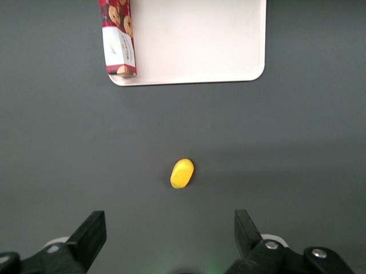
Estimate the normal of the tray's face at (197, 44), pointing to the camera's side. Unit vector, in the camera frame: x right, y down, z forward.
x=-0.04, y=0.20, z=-0.98
